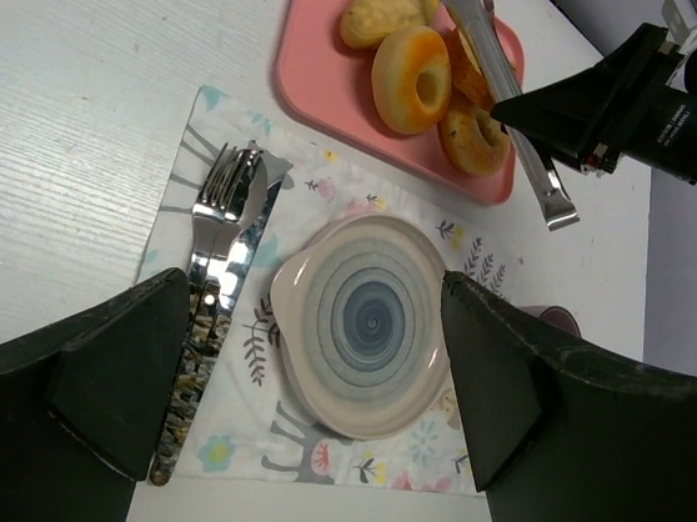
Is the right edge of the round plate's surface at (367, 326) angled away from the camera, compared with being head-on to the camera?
Yep
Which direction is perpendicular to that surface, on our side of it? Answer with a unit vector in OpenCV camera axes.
x=0.60, y=-0.03, z=-0.80
